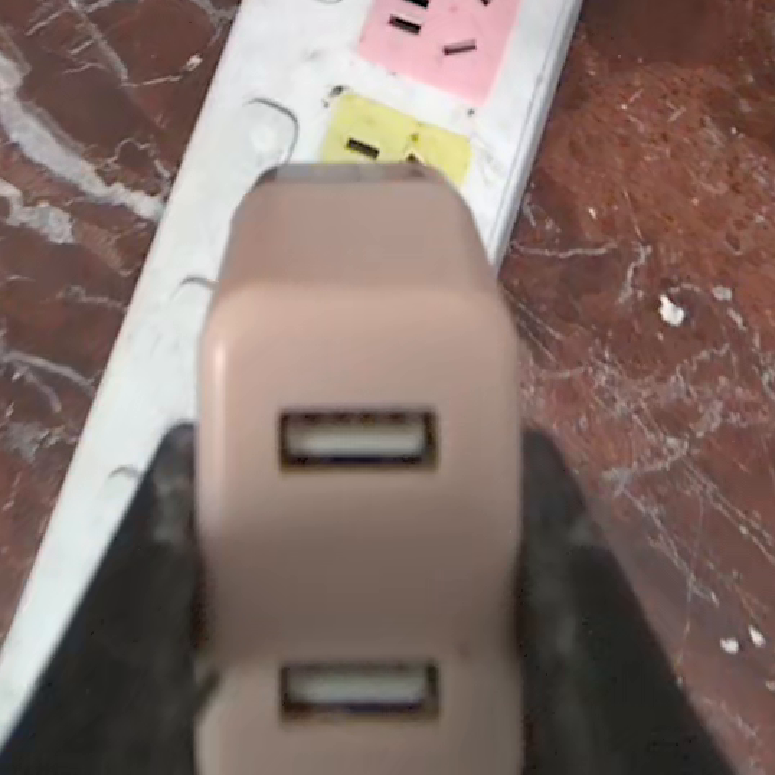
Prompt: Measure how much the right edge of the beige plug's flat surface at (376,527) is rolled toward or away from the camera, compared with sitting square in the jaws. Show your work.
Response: Normal (right, down, forward): [-0.01, 0.34, -0.94]
Line between the fingertips: [1.00, -0.02, 0.05]
Result: toward by 3°

